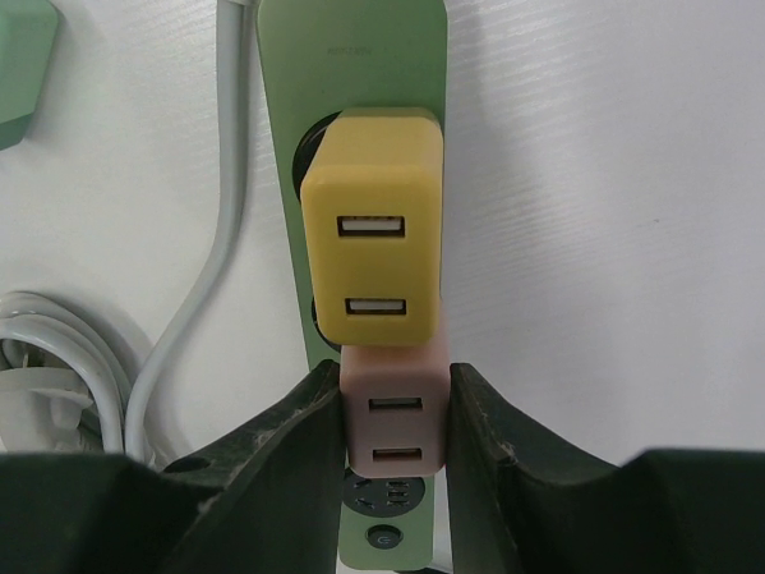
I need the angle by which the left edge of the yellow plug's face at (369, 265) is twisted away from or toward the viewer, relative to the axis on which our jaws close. away by 2 degrees
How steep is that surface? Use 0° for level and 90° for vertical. 2 degrees
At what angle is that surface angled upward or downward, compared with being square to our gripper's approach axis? up by 13 degrees
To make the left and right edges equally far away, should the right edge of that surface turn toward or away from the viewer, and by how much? turn it away from the viewer by 7 degrees
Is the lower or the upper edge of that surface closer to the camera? upper
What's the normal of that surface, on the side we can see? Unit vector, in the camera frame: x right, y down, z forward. x=-0.08, y=0.57, z=-0.82
